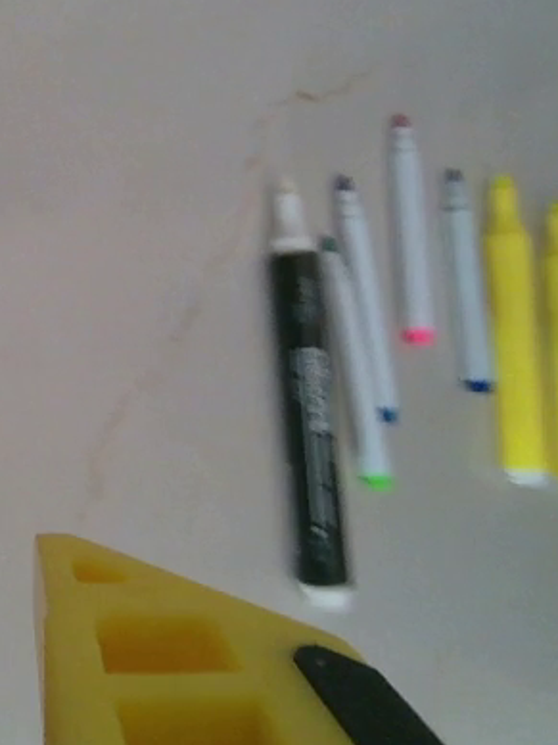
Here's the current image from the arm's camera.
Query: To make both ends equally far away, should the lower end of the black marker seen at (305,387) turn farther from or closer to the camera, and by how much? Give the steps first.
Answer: Ends: lower (326,608); upper (285,181)
Axis, upper to lower (right, down, forward): [0.07, 1.00, 0.02]
Result: Turn it closer to the camera by 2 degrees.
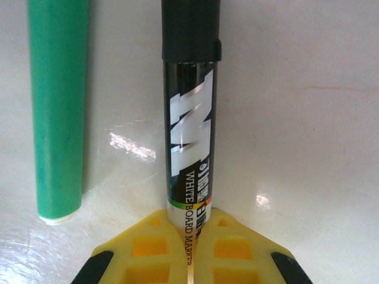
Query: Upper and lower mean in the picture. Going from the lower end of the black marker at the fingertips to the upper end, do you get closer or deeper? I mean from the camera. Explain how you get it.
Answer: Ends: upper (190,0); lower (190,264)
Axis, lower to upper (right, down, forward): [0.00, -0.94, -0.33]
Result: Closer.
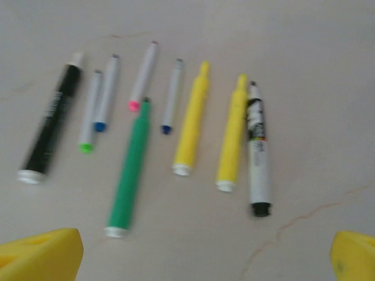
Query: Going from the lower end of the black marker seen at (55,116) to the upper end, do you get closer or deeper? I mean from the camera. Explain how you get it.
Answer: Ends: upper (80,51); lower (30,183)
Axis, lower to upper (right, down, forward): [0.11, -0.89, 0.44]
Result: Deeper.
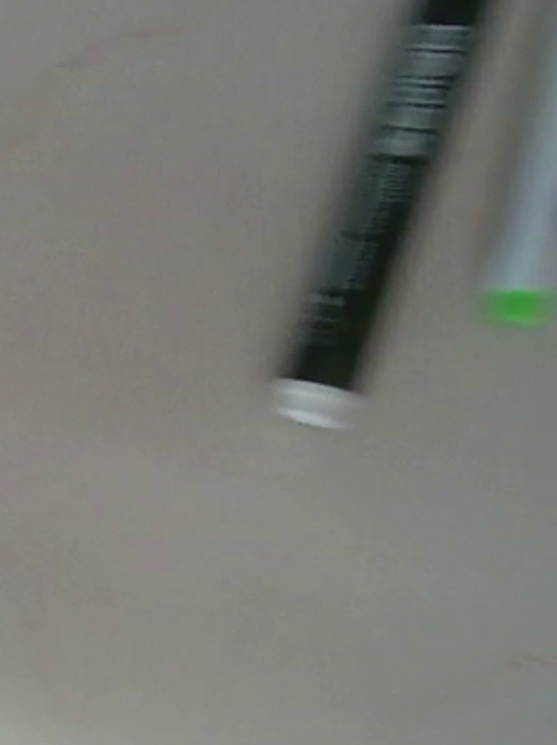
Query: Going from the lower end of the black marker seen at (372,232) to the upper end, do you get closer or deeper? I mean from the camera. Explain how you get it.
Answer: Ends: upper (457,0); lower (304,422)
Axis, lower to upper (right, down, forward): [0.28, -0.95, 0.16]
Result: Deeper.
